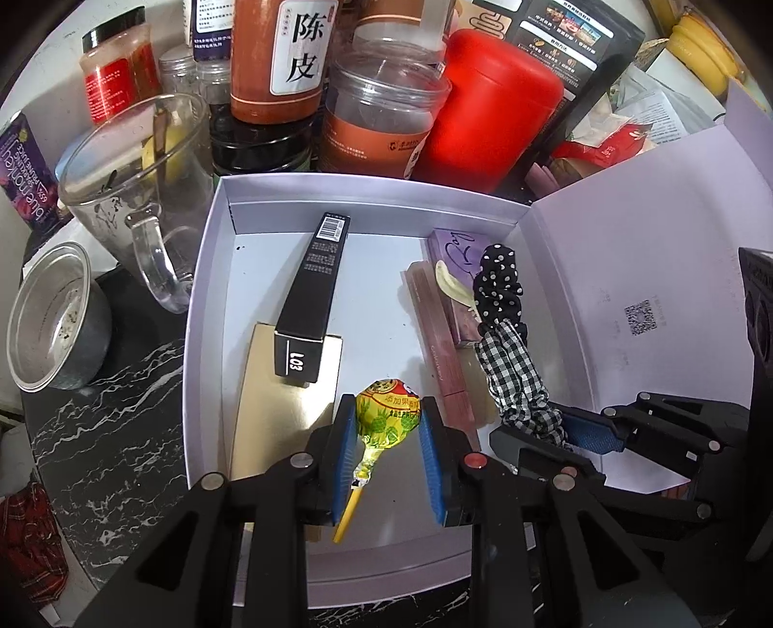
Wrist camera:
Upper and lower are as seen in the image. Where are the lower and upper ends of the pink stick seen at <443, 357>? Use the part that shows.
<468, 452> and <414, 263>
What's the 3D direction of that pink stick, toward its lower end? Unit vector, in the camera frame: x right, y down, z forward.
[0.23, 0.91, -0.36]
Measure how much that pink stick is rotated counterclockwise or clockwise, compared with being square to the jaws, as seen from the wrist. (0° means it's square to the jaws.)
16° counterclockwise.
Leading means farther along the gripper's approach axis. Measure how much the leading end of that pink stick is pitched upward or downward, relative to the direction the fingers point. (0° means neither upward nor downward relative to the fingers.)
55° upward.
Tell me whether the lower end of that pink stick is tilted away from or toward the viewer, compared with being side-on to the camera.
Toward the viewer.
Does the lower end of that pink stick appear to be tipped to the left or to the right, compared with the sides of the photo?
To the right.
